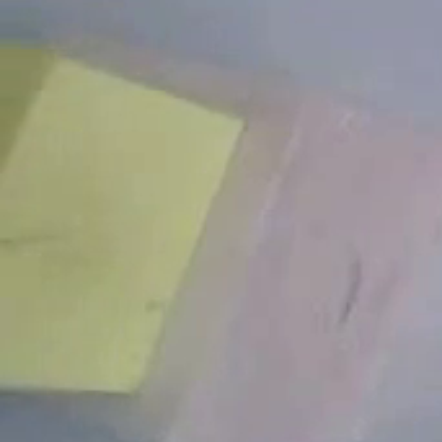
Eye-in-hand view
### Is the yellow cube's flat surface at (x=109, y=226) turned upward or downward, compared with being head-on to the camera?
downward

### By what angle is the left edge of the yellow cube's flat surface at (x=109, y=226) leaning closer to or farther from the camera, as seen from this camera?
47° closer to the camera

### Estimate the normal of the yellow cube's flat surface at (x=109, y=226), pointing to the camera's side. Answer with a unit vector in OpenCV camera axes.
(0.75, 0.28, -0.60)

